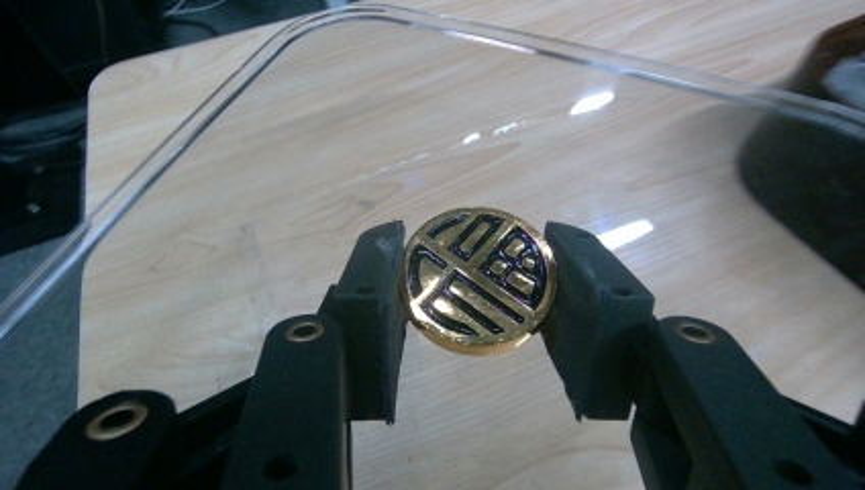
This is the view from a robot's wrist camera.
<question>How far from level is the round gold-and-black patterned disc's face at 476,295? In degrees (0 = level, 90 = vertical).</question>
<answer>9°</answer>
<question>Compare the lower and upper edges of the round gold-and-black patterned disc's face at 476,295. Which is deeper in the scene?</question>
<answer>upper</answer>
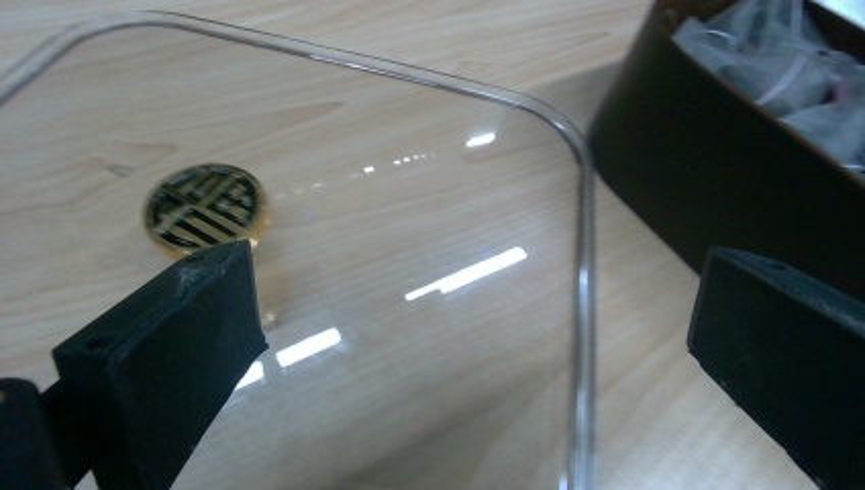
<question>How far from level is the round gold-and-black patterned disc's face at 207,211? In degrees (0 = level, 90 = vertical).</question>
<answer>3°</answer>
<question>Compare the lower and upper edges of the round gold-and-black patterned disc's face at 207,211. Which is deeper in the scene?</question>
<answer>upper</answer>
